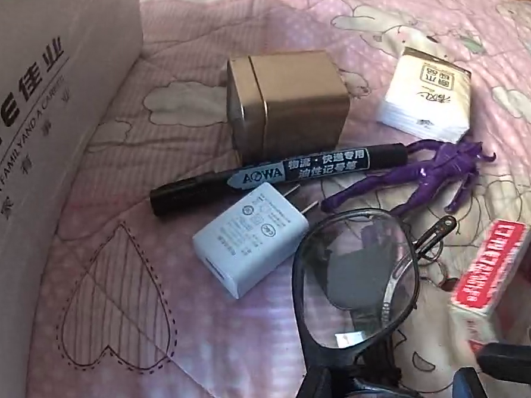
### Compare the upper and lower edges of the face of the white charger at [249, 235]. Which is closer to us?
The lower edge.

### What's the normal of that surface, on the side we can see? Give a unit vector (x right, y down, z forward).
x=0.02, y=-0.55, z=-0.83

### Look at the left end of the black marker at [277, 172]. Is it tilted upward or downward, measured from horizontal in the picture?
Downward.

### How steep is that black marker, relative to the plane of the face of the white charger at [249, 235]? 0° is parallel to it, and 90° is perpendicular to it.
0°.

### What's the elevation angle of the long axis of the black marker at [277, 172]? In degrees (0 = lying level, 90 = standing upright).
0°.

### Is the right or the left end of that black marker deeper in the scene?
The right end.

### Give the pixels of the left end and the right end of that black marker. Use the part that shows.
[150, 203] and [407, 153]

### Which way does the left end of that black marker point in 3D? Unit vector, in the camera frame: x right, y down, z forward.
x=-0.97, y=0.20, z=-0.16

